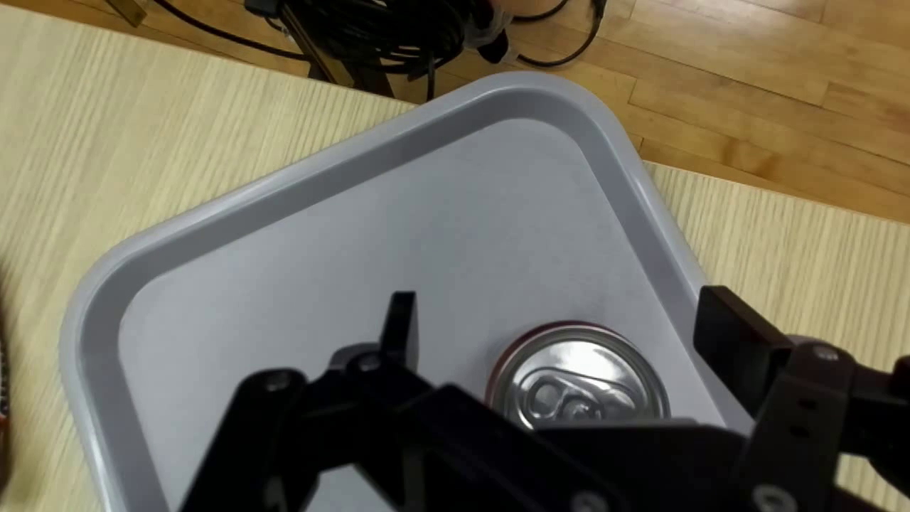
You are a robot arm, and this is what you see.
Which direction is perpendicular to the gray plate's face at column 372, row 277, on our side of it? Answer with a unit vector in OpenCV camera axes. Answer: (-0.03, -0.17, -0.99)
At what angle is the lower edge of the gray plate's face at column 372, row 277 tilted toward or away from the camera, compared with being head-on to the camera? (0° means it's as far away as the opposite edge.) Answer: Toward by 8 degrees
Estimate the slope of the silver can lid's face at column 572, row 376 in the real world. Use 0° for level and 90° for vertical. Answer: 6 degrees
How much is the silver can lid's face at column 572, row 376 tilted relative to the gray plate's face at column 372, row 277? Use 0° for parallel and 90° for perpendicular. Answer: 5 degrees
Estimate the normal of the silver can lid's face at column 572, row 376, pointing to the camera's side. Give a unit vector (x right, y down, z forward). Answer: (-0.10, -0.23, -0.97)
